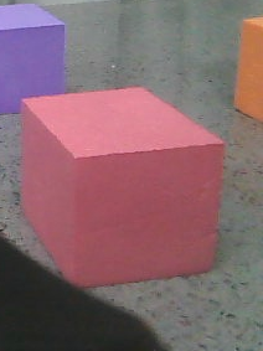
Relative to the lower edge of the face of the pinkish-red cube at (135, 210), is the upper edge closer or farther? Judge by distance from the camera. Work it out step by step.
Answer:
Normal (right, down, forward): x=0.40, y=0.48, z=-0.78
Result: Closer
